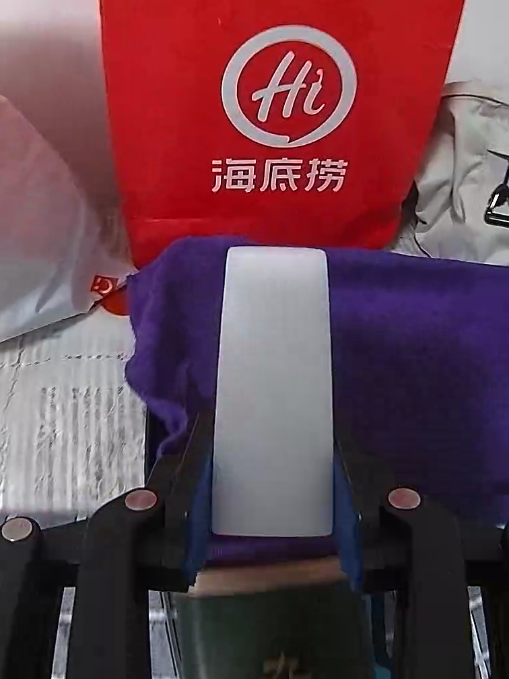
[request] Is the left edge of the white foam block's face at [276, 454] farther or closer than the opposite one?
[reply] closer
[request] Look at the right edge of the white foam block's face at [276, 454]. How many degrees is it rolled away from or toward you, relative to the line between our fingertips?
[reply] 7° away from me
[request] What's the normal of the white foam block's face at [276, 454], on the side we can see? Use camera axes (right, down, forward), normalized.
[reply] x=0.10, y=-0.27, z=-0.96
